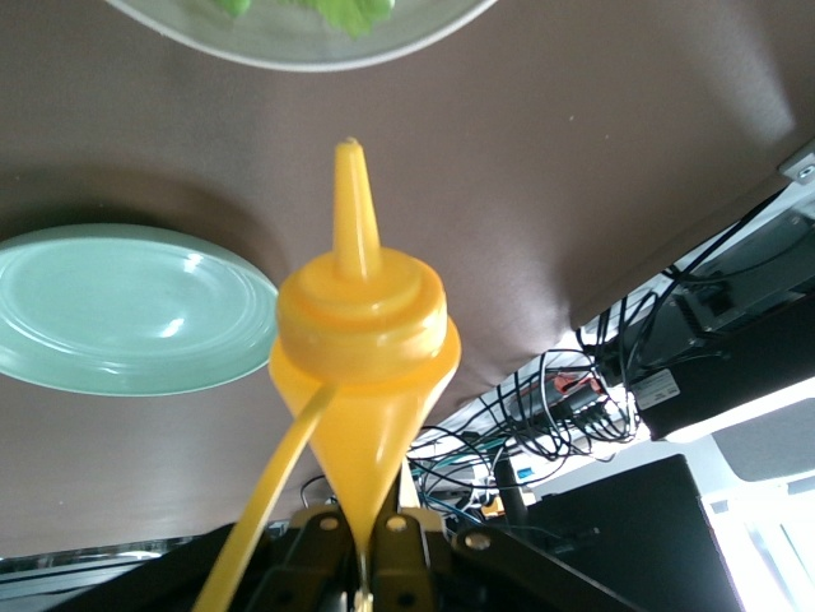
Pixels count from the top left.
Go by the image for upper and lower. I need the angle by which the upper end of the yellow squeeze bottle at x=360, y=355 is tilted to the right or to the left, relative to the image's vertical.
1 degree left
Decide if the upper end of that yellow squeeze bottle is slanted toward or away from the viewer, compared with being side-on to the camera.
Toward
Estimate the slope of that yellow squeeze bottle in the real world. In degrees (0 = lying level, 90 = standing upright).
52 degrees
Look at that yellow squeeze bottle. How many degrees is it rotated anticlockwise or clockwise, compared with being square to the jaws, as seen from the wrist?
0 degrees
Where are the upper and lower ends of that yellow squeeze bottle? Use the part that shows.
x=357, y=139 and x=365, y=588
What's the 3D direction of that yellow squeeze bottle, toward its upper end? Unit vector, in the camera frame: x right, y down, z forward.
[-0.01, -1.00, -0.10]
